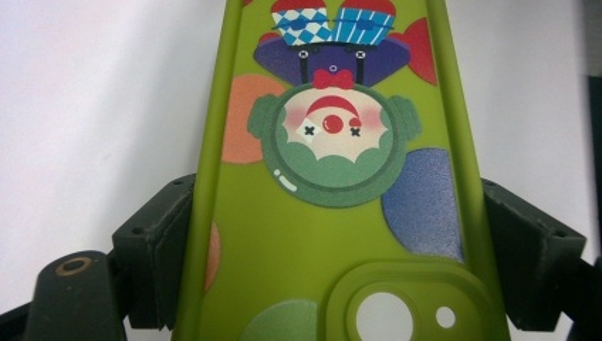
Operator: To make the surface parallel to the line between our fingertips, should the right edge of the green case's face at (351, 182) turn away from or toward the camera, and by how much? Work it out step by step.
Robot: Normal (right, down, forward): (-0.01, -0.33, -0.94)
Line between the fingertips: (1.00, 0.00, 0.00)
Result: turn it 1° away from the camera
